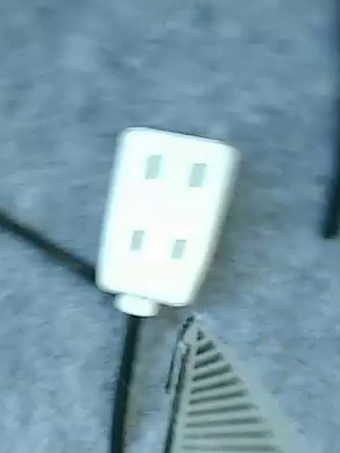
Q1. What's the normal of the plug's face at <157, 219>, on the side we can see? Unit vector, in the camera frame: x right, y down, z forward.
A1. (0.04, 0.26, -0.97)

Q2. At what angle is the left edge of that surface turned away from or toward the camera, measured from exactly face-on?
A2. 1 degree toward

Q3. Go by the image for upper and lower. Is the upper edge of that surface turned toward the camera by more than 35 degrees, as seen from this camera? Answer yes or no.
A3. no

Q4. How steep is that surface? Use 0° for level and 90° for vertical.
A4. 3 degrees

